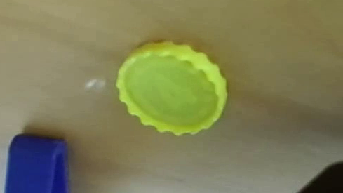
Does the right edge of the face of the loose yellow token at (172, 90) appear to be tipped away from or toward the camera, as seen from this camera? toward the camera
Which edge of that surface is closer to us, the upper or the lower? the upper edge
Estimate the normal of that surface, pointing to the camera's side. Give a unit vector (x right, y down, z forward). [-0.32, 0.60, -0.73]
